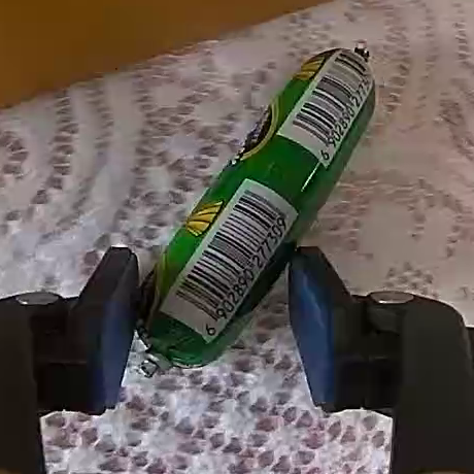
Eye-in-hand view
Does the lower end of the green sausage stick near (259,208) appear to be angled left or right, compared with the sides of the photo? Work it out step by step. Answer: Ends: lower (151,364); upper (364,49)
Result: left
